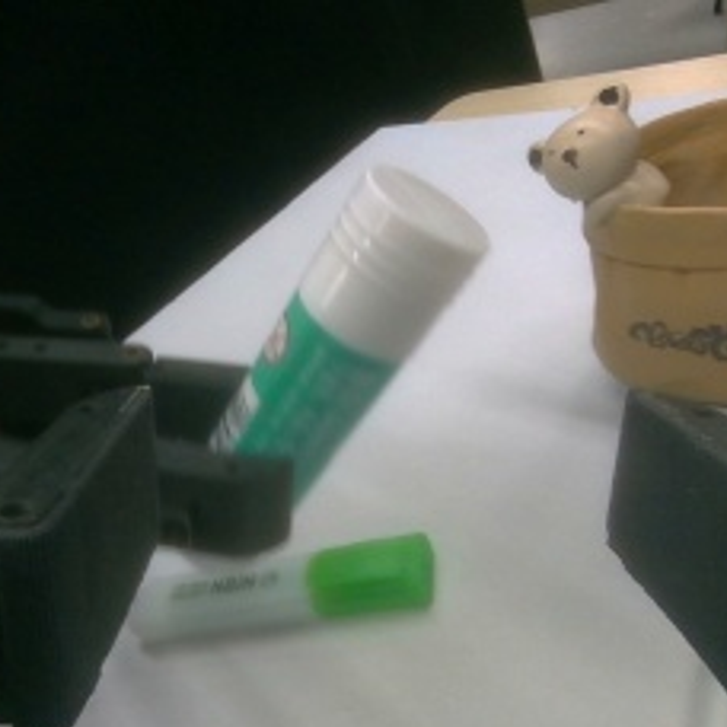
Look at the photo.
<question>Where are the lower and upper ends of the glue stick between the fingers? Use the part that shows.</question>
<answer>x=249, y=474 and x=443, y=194</answer>
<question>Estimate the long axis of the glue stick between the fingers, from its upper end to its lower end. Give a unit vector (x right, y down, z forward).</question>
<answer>[-0.52, 0.71, 0.47]</answer>
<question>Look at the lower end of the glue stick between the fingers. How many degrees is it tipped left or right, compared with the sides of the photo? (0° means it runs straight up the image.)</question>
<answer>Left by 35 deg</answer>
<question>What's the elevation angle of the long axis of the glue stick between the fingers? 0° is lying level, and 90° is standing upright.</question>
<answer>35 deg</answer>
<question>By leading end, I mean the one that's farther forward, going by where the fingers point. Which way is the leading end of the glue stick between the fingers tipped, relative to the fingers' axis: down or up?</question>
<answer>Down</answer>
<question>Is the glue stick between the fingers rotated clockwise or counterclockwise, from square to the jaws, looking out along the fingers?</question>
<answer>Clockwise</answer>
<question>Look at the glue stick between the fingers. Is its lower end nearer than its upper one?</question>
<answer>No</answer>
